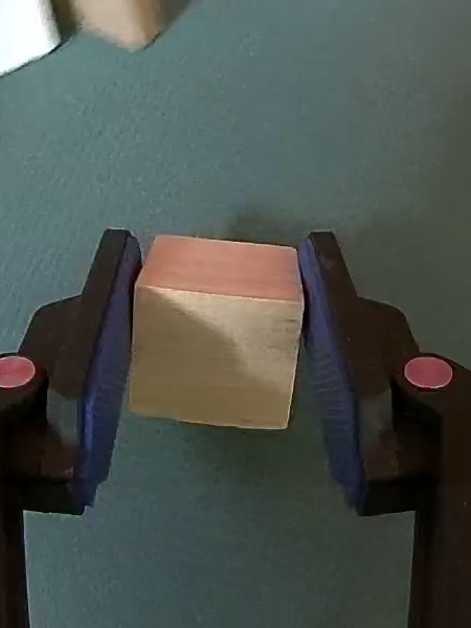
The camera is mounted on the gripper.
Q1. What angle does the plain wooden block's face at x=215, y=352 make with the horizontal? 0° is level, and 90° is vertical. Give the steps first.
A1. Normal (right, down, forward): [-0.07, 0.52, -0.85]
Up: [-0.02, -0.41, -0.91]
Result: 56 degrees

